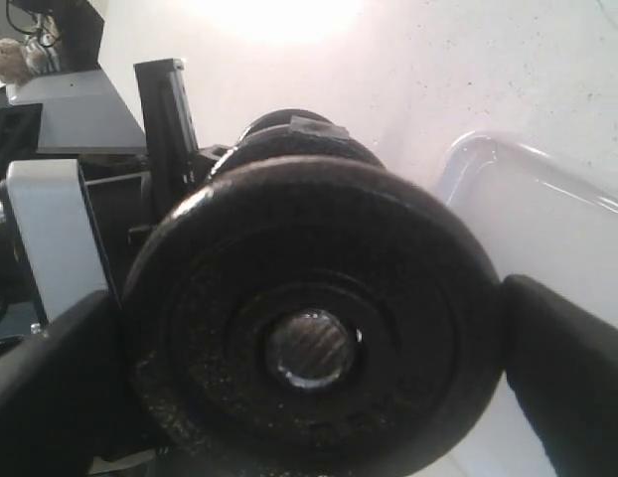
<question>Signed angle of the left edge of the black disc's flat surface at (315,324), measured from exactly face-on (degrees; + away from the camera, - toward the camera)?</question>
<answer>-1</answer>
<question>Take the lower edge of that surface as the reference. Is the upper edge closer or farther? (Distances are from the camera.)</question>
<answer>closer</answer>
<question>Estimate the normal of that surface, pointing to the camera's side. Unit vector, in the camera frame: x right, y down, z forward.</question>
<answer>(0.00, 0.32, -0.95)</answer>
